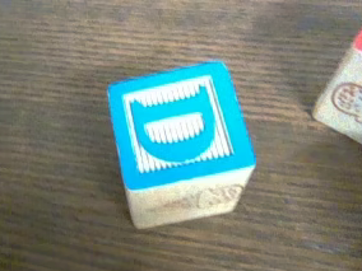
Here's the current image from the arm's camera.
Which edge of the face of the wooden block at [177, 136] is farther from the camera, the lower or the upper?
the upper edge

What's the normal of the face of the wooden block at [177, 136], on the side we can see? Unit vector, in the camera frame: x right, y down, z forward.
[0.03, -0.48, -0.88]

